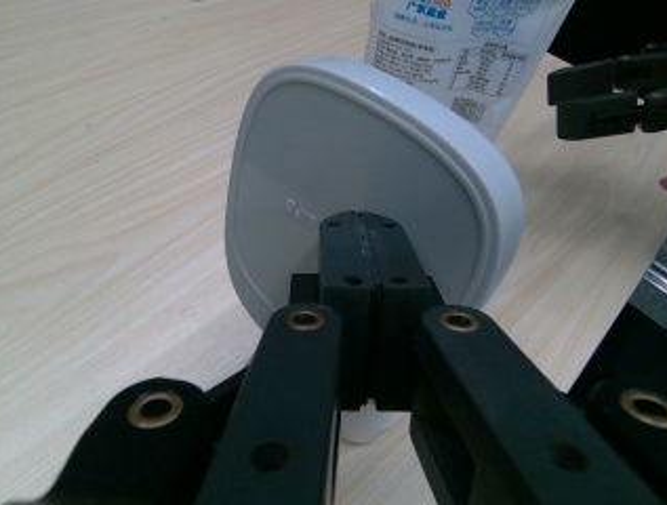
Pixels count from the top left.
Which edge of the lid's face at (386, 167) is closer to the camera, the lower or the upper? Upper
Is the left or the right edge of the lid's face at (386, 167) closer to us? Right
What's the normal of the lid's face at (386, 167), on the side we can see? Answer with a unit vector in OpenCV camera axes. [-0.42, 0.43, -0.80]
